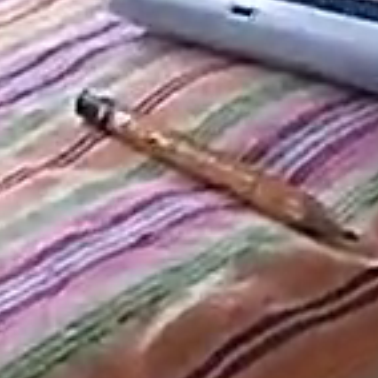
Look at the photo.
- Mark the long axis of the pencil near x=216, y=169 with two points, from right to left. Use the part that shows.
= x=356, y=237 and x=74, y=103
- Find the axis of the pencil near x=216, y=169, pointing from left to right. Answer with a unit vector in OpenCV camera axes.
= [0.56, 0.27, -0.79]
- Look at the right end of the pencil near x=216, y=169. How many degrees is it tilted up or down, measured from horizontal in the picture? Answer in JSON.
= {"direction": "down", "degrees": 25}
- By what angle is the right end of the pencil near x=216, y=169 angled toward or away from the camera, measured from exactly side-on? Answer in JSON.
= {"direction": "toward", "degrees": 52}
